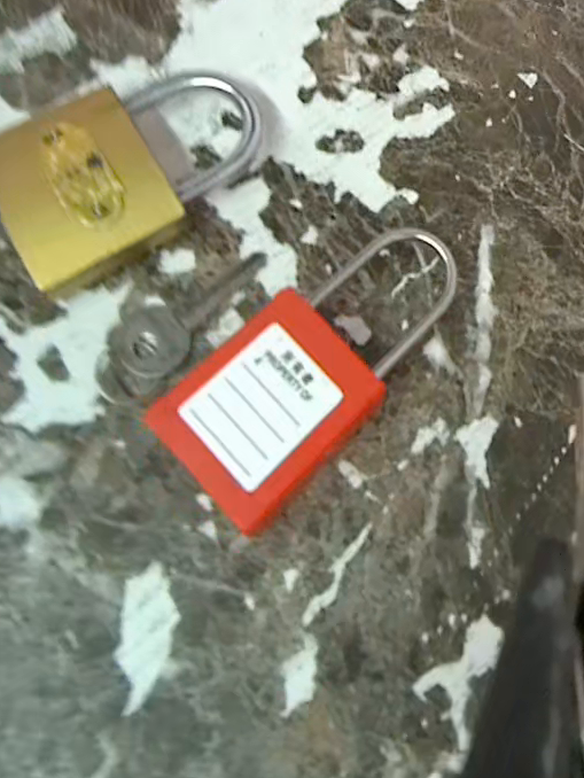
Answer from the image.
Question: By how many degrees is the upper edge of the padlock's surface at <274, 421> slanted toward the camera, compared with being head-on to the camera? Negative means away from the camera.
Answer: -10

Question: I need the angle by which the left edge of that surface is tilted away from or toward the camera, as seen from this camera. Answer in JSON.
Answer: {"direction": "away", "degrees": 5}

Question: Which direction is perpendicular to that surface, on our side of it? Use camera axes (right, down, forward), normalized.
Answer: x=-0.06, y=-0.21, z=-0.98

